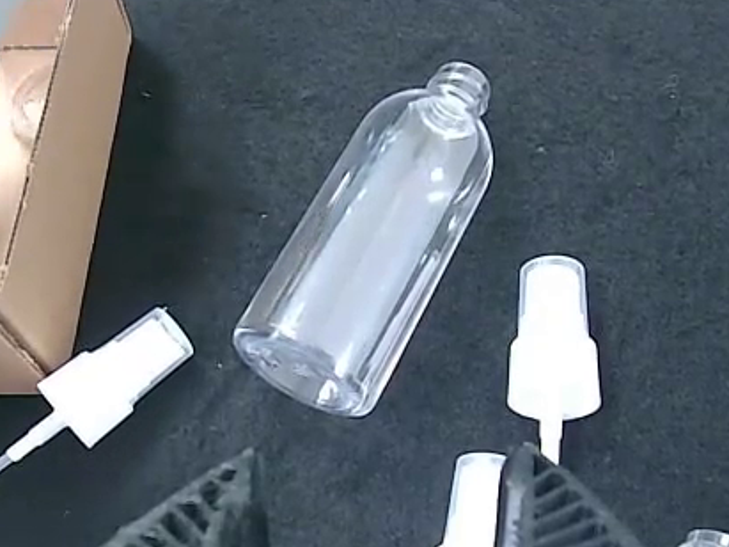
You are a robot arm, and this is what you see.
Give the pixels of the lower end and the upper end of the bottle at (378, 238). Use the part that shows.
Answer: (288, 394) and (475, 68)
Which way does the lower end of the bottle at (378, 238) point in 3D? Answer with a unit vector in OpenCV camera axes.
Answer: x=-0.45, y=0.79, z=-0.42
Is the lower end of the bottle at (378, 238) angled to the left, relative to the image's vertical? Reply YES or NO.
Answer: YES
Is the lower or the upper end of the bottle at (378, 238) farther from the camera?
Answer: upper
